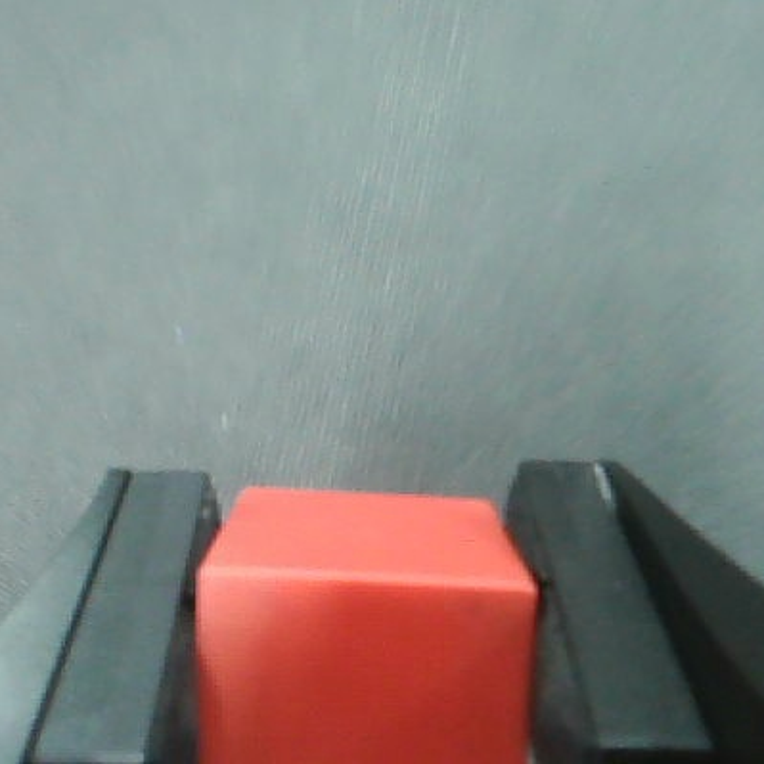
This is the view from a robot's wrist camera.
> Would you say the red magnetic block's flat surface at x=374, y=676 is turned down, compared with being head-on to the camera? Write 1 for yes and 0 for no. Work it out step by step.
Normal (right, down, forward): (0.09, 0.28, -0.96)
Result: 1
